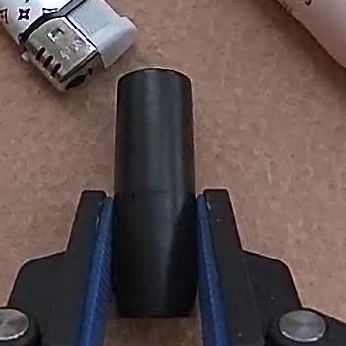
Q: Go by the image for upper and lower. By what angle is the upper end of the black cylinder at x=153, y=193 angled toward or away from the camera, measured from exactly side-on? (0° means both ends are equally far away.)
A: away from the camera by 13 deg
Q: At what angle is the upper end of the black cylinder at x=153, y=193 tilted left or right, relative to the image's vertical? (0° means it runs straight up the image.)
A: right by 1 deg
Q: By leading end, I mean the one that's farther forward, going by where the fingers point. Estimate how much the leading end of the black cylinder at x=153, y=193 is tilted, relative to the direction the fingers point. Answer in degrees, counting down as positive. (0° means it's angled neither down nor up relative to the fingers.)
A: -50
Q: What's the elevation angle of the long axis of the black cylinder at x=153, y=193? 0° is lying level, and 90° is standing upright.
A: 1 deg
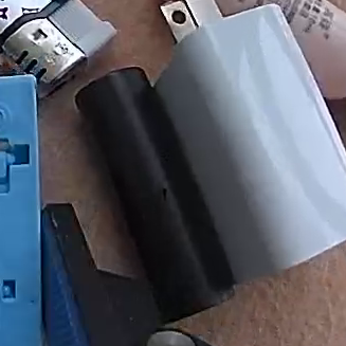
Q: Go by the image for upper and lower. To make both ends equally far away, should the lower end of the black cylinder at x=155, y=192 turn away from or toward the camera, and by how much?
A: turn it away from the camera by 7 deg
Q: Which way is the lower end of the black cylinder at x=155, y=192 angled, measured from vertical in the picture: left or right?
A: right
